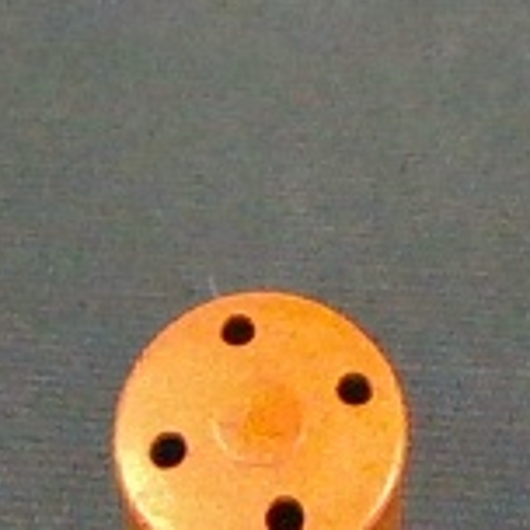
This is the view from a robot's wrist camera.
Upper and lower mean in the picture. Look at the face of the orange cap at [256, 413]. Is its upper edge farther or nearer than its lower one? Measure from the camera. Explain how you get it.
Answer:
Normal (right, down, forward): (0.00, -0.60, -0.80)
Result: Farther.
